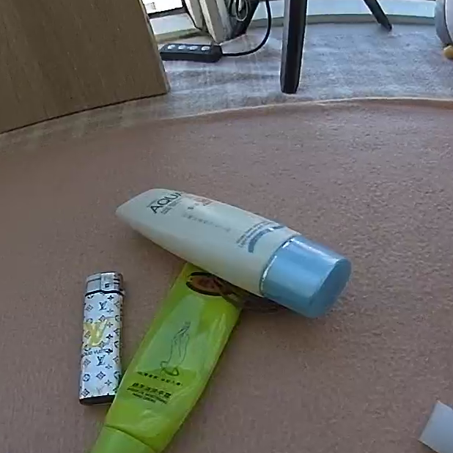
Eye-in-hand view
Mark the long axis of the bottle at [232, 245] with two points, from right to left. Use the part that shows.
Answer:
[340, 297] and [121, 198]
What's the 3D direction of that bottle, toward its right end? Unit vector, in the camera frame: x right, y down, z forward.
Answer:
x=0.77, y=0.31, z=-0.56
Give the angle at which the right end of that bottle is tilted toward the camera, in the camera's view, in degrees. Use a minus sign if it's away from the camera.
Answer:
35
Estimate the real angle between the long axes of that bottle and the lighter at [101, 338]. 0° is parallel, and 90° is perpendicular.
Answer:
45 degrees
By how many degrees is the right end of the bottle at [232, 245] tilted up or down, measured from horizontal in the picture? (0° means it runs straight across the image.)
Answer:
down by 24 degrees
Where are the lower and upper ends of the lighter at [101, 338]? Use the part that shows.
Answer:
[98, 404] and [104, 272]
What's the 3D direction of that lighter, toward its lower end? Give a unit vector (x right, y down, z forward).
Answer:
x=0.13, y=0.71, z=-0.70
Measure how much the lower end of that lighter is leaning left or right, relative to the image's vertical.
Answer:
left by 2 degrees
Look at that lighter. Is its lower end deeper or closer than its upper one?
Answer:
closer
